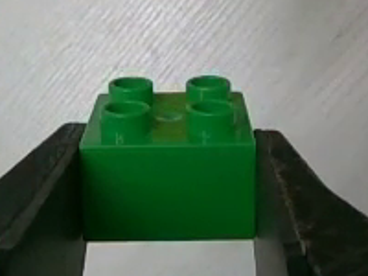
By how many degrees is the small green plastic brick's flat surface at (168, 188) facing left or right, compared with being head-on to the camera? 2 degrees left
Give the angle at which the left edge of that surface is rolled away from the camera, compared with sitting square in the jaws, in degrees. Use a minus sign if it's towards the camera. -1
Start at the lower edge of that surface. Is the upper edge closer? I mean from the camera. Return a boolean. true
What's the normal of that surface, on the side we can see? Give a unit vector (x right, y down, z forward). [-0.01, 0.34, -0.94]
